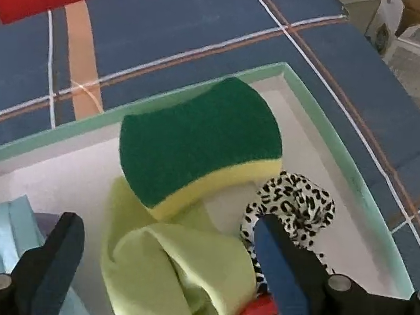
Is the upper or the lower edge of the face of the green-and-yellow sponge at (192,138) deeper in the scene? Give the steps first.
Normal (right, down, forward): (-0.09, -0.66, -0.75)
Result: Upper
